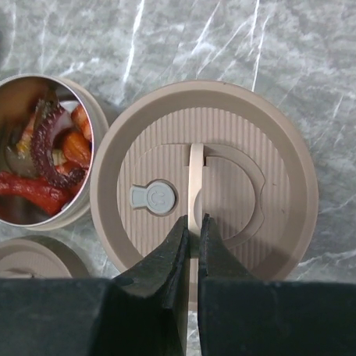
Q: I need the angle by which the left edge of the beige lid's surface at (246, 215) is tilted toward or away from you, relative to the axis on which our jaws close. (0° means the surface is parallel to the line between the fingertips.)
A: 7 deg away from me
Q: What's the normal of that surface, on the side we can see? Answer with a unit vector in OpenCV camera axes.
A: x=-0.23, y=0.05, z=-0.97
